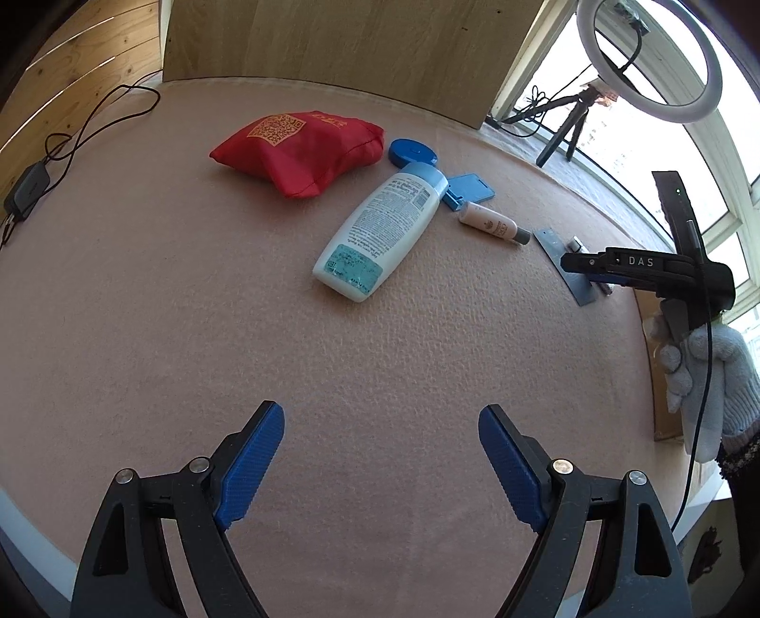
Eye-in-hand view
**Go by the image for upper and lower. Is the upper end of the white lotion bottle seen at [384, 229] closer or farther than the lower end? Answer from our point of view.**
farther

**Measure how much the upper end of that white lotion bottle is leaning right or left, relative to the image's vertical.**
40° right

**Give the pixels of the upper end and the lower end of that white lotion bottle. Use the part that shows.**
[436, 168] and [334, 292]

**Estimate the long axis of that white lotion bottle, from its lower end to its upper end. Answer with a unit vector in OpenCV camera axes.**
x=0.50, y=-0.75, z=0.43

